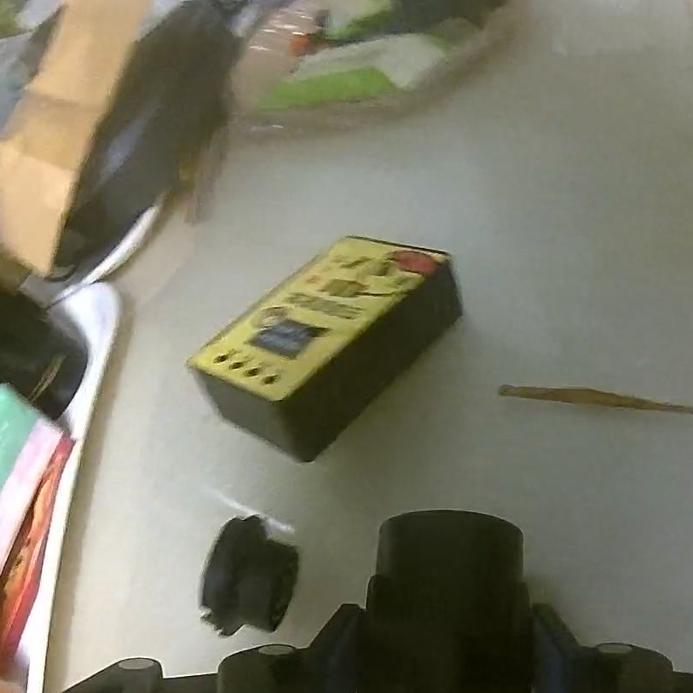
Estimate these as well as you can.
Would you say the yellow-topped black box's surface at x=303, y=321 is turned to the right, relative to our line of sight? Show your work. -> Normal (right, down, forward): x=-0.29, y=-0.77, z=-0.56
Result: No.
